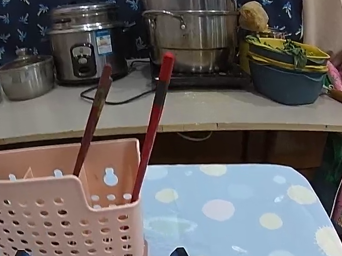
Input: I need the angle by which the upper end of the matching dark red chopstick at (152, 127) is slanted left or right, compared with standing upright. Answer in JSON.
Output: {"direction": "right", "degrees": 16}
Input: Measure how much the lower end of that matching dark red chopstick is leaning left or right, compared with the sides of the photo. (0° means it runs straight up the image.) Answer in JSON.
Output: {"direction": "left", "degrees": 14}
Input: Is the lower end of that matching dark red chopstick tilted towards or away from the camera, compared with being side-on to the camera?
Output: Away
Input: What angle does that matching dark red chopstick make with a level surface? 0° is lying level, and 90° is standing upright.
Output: 73 deg
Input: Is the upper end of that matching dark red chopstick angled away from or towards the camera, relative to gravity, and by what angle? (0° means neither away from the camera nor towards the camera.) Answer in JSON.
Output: {"direction": "towards", "degrees": 7}
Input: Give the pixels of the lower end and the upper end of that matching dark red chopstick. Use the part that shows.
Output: (133, 203) and (170, 52)
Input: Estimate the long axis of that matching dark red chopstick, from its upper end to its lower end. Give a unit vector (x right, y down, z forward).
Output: x=-0.25, y=0.84, z=0.49
